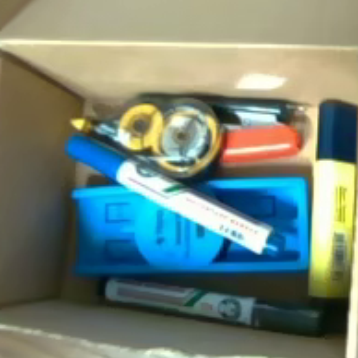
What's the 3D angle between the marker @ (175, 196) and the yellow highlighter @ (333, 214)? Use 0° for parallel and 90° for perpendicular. 68 deg.
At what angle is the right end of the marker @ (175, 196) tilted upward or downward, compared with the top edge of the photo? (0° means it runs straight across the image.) 27 deg downward.
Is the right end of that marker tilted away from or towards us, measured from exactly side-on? Towards us.
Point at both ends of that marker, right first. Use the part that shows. (280, 250) and (68, 141)
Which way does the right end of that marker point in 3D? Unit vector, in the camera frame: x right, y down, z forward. x=0.84, y=0.43, z=-0.32
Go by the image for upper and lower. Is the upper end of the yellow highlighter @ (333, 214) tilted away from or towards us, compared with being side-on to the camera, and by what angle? 3 deg away from us.
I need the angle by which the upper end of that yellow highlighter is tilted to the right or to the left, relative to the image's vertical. 3 deg to the right.
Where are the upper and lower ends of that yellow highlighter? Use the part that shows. (339, 102) and (326, 329)
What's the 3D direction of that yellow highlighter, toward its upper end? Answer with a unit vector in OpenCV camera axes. x=0.09, y=-0.99, z=0.09
